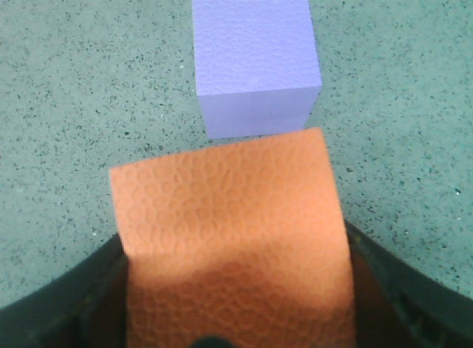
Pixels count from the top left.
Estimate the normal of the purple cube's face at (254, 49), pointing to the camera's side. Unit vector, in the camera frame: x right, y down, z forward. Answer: x=-0.02, y=-0.26, z=-0.97
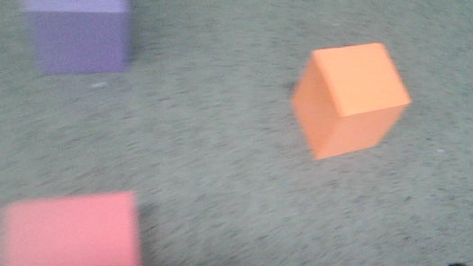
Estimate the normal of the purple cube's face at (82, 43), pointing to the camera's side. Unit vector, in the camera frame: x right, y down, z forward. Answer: x=0.22, y=0.85, z=-0.48
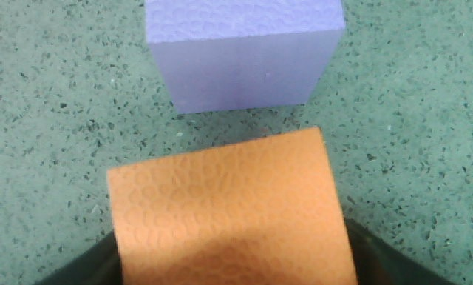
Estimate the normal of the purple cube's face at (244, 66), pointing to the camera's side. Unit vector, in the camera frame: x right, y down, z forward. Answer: x=0.08, y=0.96, z=-0.26
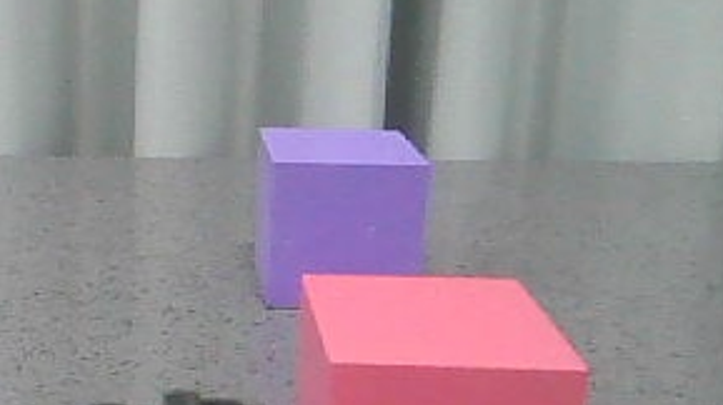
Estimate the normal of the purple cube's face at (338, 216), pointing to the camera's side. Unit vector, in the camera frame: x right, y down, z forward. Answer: x=0.19, y=0.31, z=-0.93
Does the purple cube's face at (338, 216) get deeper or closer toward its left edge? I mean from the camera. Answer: Closer.
